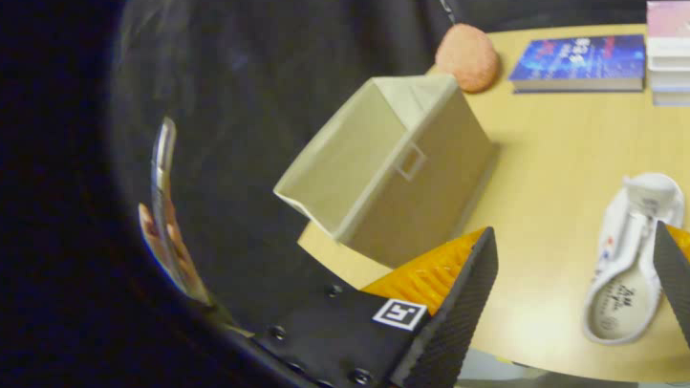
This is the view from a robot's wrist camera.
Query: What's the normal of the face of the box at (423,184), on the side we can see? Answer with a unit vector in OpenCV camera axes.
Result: [0.54, 0.28, -0.80]
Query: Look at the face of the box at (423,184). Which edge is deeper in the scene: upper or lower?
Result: Lower.
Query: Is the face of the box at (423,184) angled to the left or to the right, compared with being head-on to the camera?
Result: Right.
